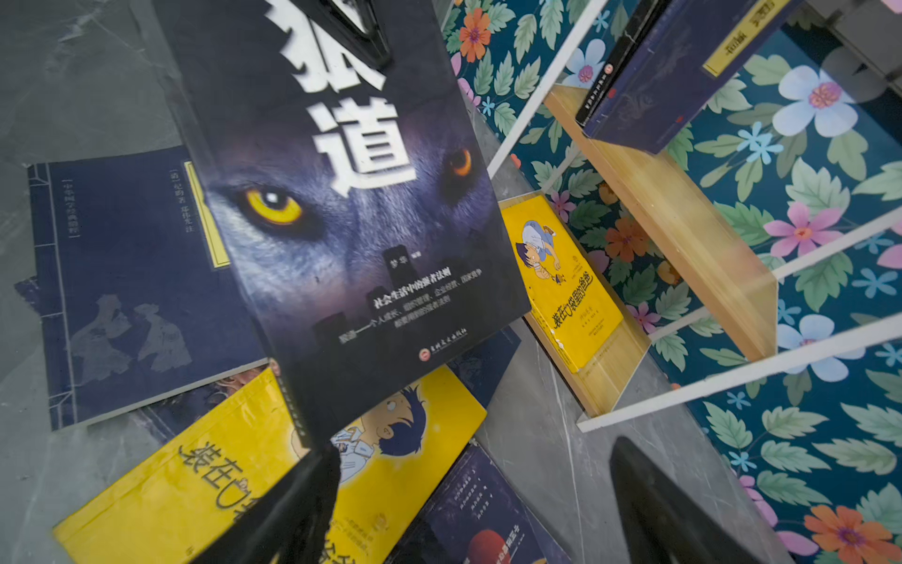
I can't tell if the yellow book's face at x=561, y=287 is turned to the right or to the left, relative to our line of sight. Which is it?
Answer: Right.
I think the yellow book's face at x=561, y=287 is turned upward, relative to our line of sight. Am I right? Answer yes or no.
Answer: Yes.
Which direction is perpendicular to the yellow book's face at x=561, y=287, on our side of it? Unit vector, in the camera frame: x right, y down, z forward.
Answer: [0.43, -0.46, -0.78]
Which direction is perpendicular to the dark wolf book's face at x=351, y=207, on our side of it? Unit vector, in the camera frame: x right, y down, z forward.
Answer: [0.53, -0.11, -0.84]
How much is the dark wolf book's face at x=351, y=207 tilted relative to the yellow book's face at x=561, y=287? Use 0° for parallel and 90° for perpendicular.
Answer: 22°.
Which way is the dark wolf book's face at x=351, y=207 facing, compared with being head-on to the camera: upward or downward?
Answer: Up.
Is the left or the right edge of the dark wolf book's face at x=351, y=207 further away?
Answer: Right.
